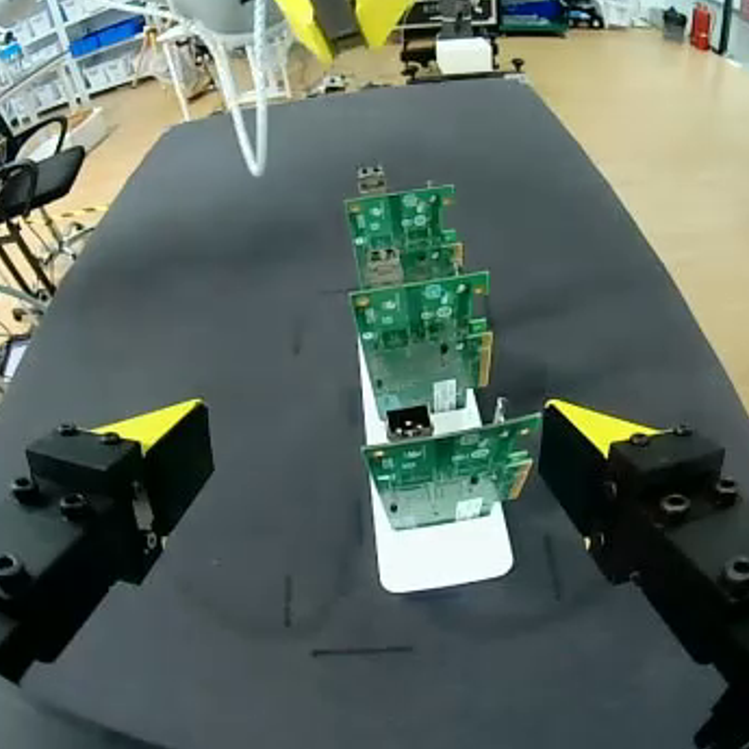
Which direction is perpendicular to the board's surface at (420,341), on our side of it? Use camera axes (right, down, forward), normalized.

x=0.10, y=0.82, z=-0.56

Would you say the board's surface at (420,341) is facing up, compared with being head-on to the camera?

No.

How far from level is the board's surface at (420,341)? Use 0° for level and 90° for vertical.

89 degrees.

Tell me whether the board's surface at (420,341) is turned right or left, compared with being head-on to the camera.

Right.

